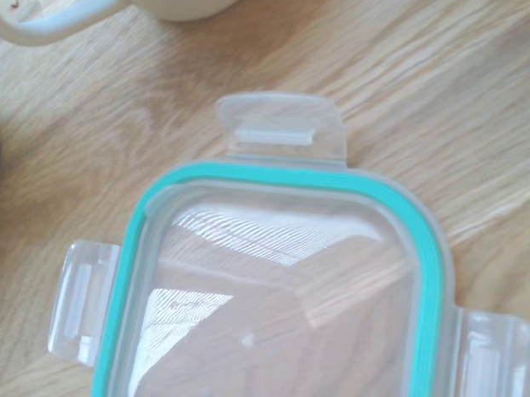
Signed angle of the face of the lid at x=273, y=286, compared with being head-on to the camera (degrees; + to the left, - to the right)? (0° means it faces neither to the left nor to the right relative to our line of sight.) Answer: 23
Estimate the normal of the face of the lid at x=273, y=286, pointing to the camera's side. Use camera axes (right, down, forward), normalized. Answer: [-0.40, -0.21, -0.89]
